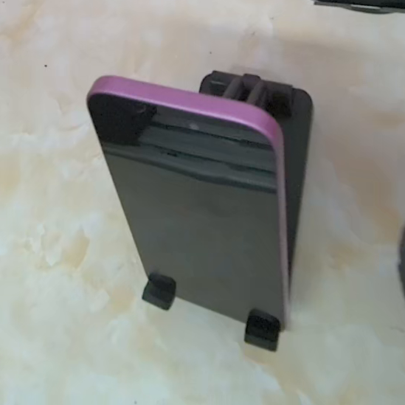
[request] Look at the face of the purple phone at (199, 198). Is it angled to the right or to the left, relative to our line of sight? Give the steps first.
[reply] Normal (right, down, forward): [-0.31, 0.84, -0.44]
Result: Left.
